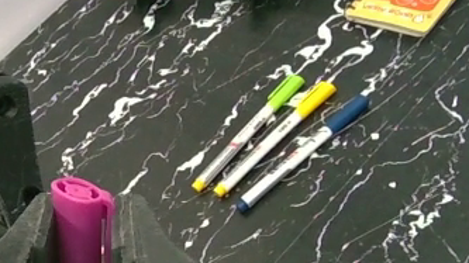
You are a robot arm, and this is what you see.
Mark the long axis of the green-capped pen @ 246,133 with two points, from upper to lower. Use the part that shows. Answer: 299,75 and 195,189
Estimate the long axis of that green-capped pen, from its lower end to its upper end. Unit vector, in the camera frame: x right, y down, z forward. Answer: x=0.63, y=-0.70, z=0.33
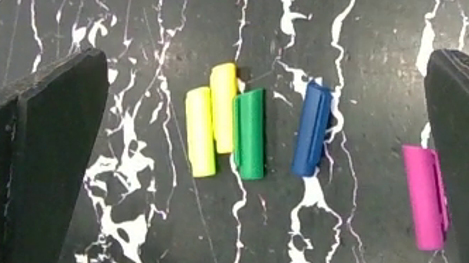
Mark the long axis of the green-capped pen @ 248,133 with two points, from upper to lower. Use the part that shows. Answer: 247,89 and 249,179
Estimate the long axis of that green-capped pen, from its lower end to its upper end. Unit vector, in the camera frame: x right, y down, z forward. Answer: x=-0.03, y=-1.00, z=-0.07
